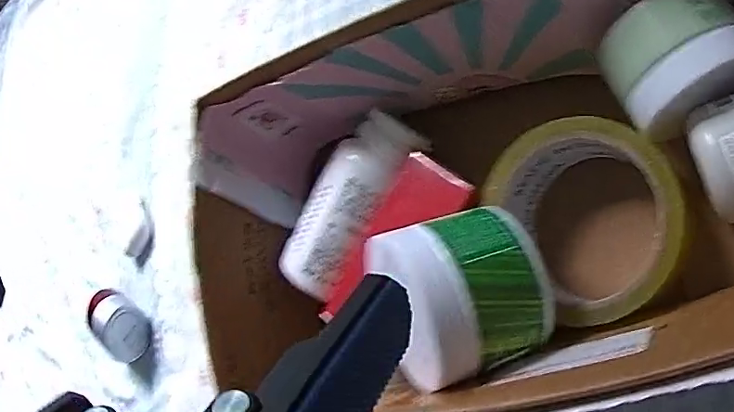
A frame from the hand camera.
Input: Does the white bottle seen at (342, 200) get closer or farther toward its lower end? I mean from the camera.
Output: Farther
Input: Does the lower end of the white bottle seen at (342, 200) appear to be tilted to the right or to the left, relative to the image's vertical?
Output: To the left
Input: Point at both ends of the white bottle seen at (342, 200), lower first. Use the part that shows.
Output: (295, 286) and (393, 116)
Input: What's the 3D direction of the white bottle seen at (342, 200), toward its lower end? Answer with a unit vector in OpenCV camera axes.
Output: [-0.52, 0.84, 0.15]
